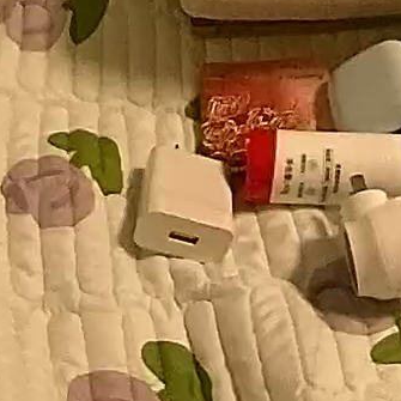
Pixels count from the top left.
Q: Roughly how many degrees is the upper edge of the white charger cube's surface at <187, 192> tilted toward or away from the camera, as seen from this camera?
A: 49° away
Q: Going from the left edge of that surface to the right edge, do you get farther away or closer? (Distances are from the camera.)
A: farther away
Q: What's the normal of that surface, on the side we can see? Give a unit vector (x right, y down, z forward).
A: x=0.30, y=-0.72, z=-0.63
